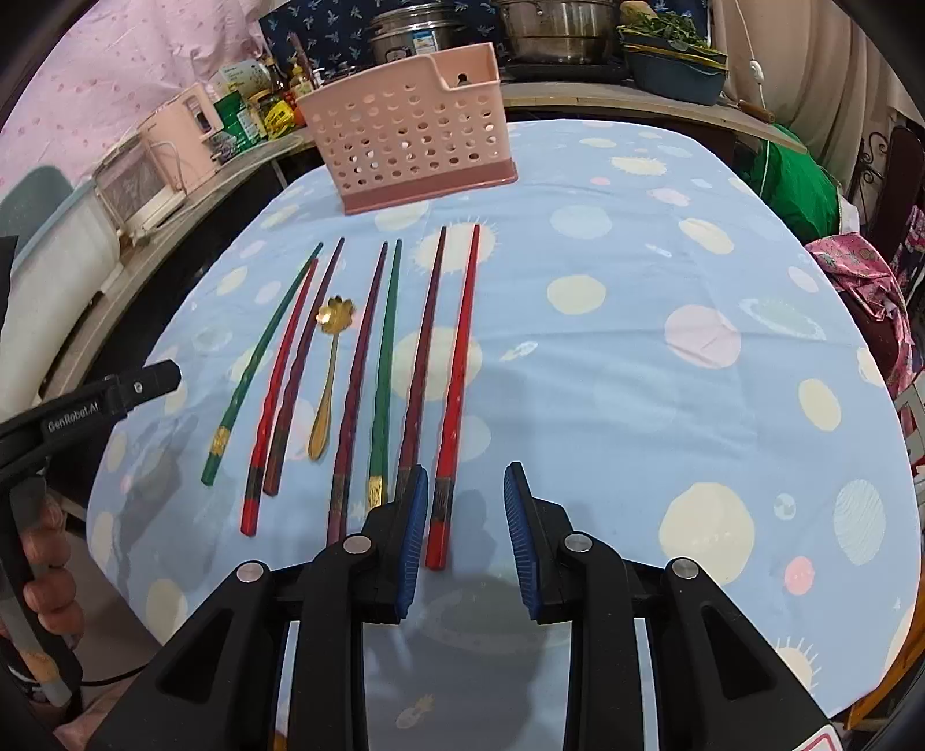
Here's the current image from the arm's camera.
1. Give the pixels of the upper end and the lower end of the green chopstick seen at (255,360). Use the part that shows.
(322,242) and (205,485)
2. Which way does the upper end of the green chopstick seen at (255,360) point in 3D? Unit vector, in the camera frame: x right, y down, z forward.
[0.12, -0.82, 0.56]
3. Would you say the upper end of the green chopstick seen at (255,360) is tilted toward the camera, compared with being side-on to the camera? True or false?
false
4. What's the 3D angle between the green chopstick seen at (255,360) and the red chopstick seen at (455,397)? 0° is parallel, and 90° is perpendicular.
2 degrees
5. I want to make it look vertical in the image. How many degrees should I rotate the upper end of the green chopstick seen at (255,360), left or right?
turn it 26 degrees left
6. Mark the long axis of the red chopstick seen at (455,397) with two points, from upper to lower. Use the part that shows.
(477,224) and (434,570)
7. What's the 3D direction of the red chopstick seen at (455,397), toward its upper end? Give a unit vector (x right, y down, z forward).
[0.09, -0.81, 0.58]
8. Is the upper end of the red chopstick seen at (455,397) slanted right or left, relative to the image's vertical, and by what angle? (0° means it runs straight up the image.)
7 degrees right
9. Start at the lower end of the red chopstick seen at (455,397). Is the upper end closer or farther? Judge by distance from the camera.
farther
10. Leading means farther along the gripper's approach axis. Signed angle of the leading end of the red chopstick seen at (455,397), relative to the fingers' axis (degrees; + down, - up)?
-42
